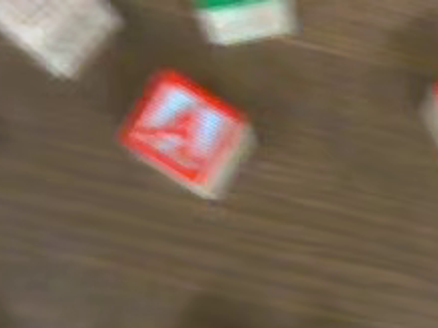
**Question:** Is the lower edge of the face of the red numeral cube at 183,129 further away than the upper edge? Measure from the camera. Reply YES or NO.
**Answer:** NO

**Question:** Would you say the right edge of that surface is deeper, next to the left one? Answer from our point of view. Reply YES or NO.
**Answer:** NO

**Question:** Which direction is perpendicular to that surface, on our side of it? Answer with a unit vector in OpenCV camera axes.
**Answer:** [-0.14, -0.21, -0.97]

